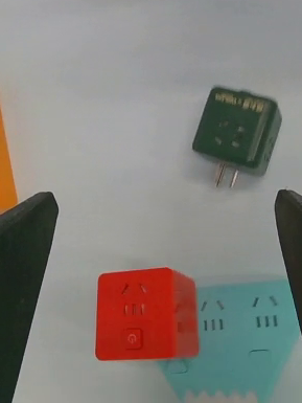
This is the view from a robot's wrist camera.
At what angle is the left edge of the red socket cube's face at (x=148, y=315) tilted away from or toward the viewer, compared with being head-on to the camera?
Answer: Away from the viewer by 21 degrees.
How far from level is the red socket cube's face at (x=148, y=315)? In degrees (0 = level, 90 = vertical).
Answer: 12 degrees.
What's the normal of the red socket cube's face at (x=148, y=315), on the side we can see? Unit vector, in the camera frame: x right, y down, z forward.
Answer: x=-0.35, y=-0.30, z=-0.89
